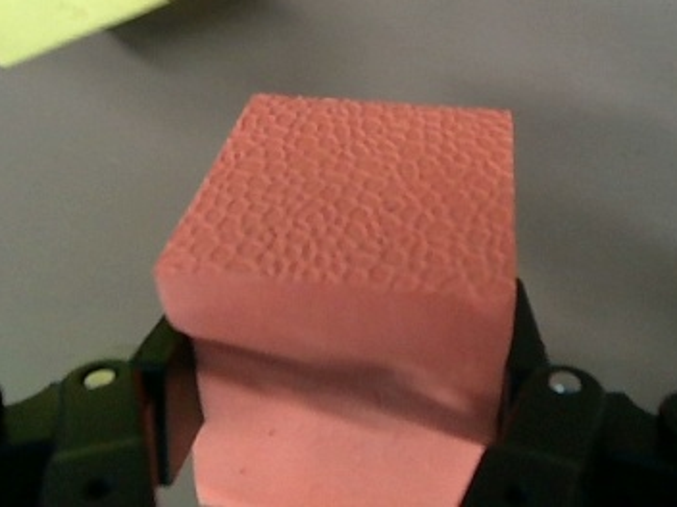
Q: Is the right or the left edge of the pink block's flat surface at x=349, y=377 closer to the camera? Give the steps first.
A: Normal (right, down, forward): x=-0.19, y=0.66, z=-0.73
Result: Right
